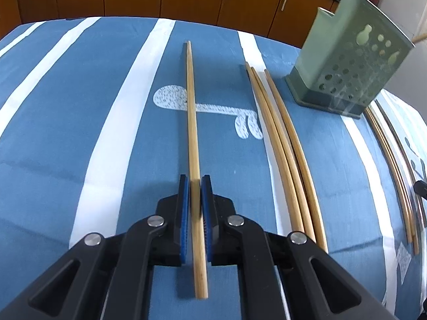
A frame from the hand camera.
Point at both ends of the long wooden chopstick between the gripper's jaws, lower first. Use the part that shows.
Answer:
(200, 298) and (188, 41)
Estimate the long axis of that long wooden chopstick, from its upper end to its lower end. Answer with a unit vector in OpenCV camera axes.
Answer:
[0.09, 0.86, -0.51]
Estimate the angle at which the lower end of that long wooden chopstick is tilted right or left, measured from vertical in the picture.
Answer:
3 deg right
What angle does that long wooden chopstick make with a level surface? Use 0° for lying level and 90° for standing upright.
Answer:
1 deg
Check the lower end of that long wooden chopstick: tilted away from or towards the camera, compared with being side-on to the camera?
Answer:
towards
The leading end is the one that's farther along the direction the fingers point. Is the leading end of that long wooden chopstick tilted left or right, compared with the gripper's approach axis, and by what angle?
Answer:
3 deg left
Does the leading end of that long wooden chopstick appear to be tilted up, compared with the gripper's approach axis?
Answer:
yep
